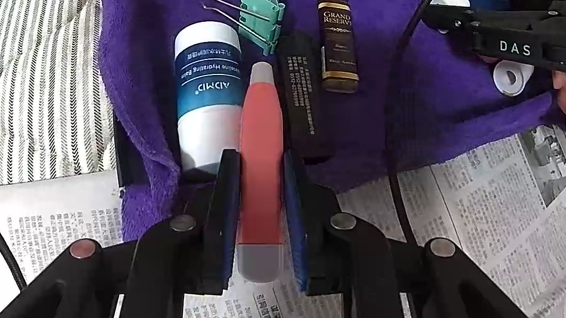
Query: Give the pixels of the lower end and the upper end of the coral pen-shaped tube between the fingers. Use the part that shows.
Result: (x=259, y=282) and (x=262, y=62)
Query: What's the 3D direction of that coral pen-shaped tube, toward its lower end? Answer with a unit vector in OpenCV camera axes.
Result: x=0.01, y=0.97, z=-0.23
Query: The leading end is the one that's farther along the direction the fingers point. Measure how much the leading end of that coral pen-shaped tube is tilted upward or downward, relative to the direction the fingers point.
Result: Upward by 47°
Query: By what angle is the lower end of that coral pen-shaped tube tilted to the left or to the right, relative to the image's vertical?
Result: To the left by 1°
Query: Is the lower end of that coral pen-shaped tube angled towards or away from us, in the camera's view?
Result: Towards us
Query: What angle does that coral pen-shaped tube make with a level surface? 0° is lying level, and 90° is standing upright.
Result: 2°
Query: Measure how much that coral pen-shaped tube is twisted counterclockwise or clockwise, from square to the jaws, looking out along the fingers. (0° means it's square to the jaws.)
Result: Clockwise by 1°
